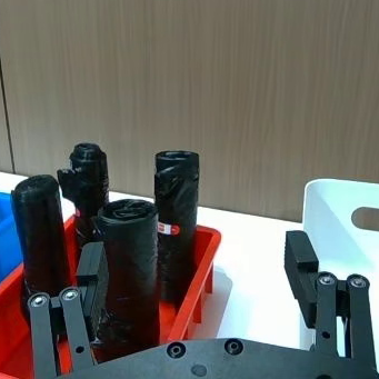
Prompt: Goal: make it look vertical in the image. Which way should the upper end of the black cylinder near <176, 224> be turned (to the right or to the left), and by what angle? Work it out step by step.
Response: Ends: upper <175, 151>; lower <177, 304>
Result: turn it 1 deg to the right

